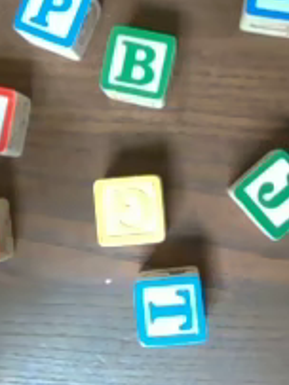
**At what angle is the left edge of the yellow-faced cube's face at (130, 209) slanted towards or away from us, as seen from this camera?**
5 deg away

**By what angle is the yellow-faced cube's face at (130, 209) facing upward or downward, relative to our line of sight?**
3 deg down

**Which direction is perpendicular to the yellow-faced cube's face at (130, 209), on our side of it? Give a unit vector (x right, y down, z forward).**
(-0.07, 0.02, -1.00)

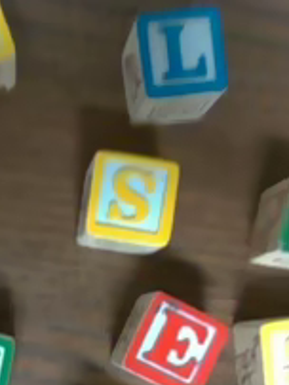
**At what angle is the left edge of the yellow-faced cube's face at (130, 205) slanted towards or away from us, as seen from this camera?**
10 deg towards

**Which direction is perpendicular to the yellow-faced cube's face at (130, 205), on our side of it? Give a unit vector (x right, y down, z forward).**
(0.19, -0.20, -0.96)

